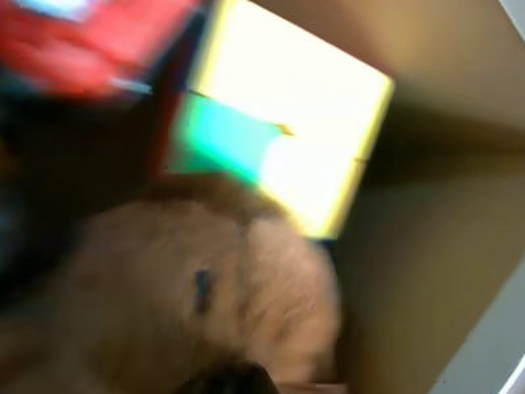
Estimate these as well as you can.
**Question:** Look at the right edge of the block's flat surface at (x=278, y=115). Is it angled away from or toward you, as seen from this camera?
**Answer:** away from me

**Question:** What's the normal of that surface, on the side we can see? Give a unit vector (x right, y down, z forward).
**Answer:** (0.33, 0.09, -0.94)

